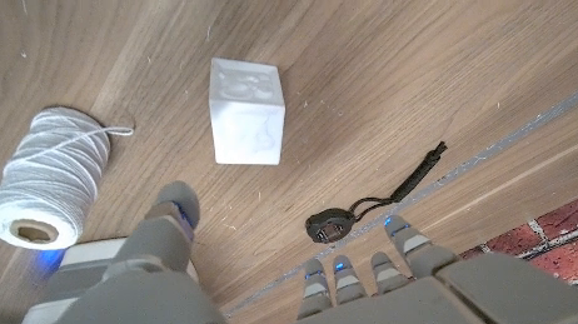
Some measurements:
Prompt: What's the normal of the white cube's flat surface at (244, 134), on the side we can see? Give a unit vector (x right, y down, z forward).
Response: (0.12, 0.65, -0.75)

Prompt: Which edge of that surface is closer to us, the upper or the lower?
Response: the upper edge

